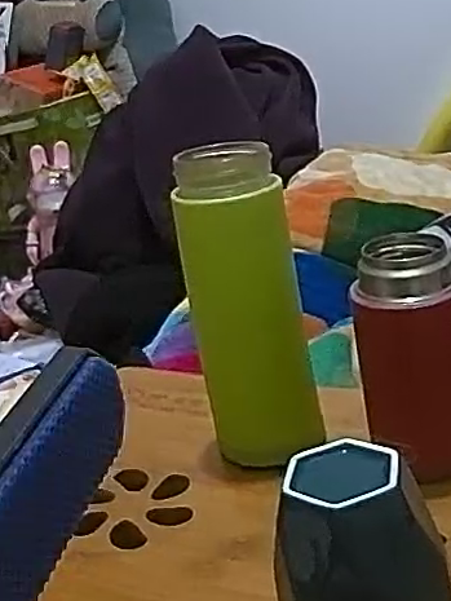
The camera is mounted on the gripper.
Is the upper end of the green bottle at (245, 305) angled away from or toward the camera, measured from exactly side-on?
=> Toward the camera
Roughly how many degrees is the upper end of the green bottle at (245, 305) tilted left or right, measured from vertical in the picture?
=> 9 degrees left
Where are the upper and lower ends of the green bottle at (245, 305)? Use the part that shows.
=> (222, 143) and (275, 466)
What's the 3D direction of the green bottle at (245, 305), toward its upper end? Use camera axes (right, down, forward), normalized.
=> x=-0.15, y=-0.93, z=-0.35
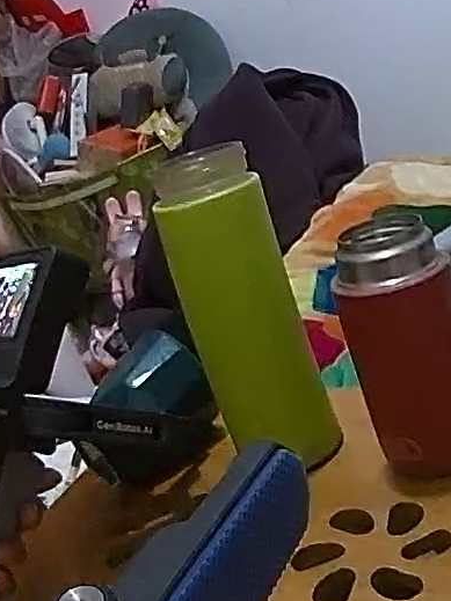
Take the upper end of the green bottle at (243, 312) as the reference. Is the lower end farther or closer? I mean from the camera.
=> Farther
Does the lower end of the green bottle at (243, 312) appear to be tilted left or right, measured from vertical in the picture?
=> Right
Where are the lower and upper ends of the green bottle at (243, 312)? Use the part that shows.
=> (309, 469) and (191, 151)
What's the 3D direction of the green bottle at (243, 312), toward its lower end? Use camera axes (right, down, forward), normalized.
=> x=0.34, y=0.90, z=0.27
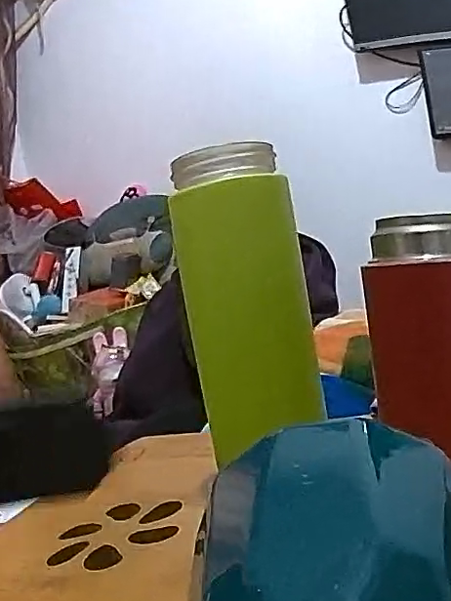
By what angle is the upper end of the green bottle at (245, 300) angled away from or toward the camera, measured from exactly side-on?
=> 4 degrees toward the camera
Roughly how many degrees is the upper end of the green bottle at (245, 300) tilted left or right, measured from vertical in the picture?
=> 9 degrees left
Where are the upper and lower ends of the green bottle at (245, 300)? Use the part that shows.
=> (221, 144) and (271, 458)
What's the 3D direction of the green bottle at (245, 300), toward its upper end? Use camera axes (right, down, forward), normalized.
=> x=-0.18, y=-0.98, z=-0.05
